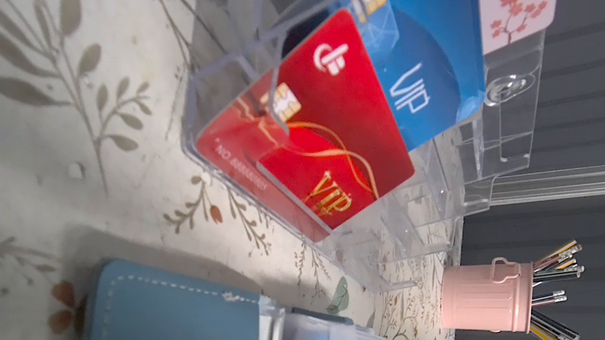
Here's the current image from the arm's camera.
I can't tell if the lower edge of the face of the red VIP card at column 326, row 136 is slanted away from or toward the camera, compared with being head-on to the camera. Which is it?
Away.
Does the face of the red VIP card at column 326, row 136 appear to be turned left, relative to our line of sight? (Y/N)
N
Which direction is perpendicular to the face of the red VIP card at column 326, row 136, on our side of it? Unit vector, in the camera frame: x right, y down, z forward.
x=0.36, y=0.70, z=-0.61
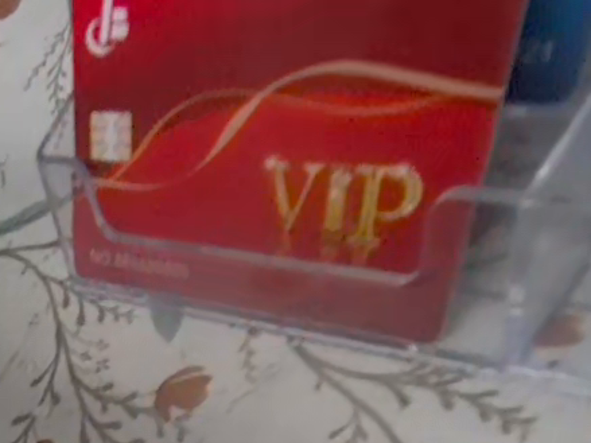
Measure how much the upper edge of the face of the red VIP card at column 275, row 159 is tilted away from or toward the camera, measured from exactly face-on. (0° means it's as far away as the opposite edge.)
Toward by 14 degrees.
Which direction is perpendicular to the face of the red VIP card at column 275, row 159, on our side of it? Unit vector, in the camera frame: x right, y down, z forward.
x=-0.54, y=0.23, z=-0.81
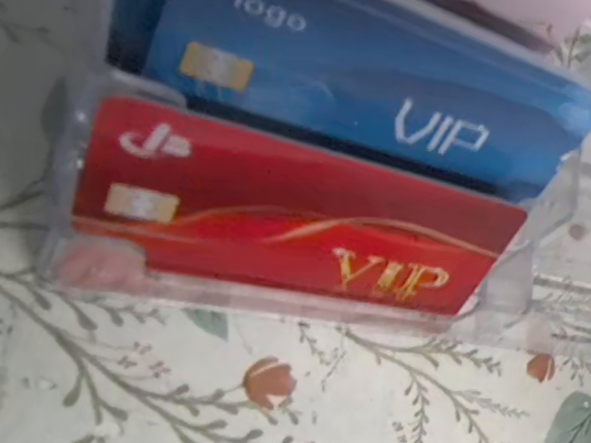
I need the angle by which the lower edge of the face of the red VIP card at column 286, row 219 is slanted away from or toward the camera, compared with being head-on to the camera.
Away by 49 degrees.
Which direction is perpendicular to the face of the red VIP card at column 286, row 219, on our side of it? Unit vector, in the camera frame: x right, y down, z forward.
x=0.02, y=0.76, z=-0.65
